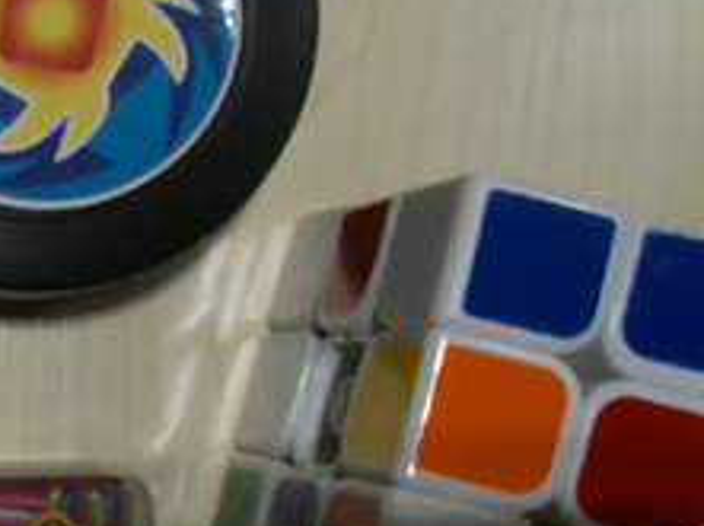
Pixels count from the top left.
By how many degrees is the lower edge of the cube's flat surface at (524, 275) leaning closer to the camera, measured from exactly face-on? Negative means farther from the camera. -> 2
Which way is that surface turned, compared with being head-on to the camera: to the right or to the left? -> Right.
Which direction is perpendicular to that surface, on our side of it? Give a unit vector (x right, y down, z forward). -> [0.40, -0.05, -0.91]
